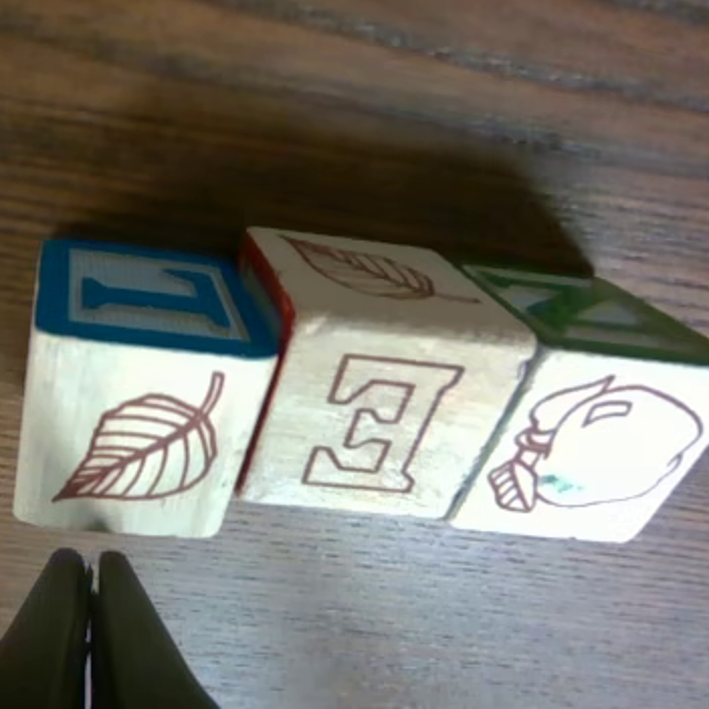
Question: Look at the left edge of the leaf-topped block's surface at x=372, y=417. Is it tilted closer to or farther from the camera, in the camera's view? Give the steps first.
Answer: Normal (right, down, forward): (0.35, 0.49, -0.80)
Result: closer to the camera

